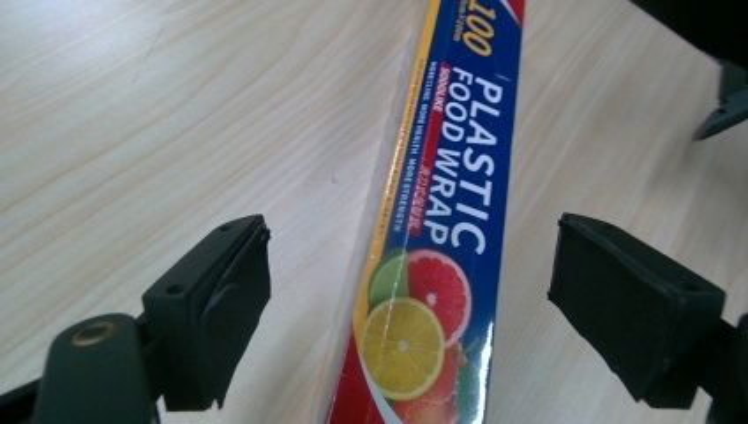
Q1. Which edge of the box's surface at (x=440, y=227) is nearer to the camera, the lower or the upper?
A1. The lower edge.

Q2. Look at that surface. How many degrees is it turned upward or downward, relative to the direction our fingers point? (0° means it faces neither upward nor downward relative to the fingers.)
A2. Upward by 38°.

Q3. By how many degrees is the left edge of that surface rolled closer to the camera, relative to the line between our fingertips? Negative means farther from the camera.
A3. 13

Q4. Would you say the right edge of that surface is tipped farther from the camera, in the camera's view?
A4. Yes.

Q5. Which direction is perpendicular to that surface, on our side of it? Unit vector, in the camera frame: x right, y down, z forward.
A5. (0.23, -0.34, -0.91)

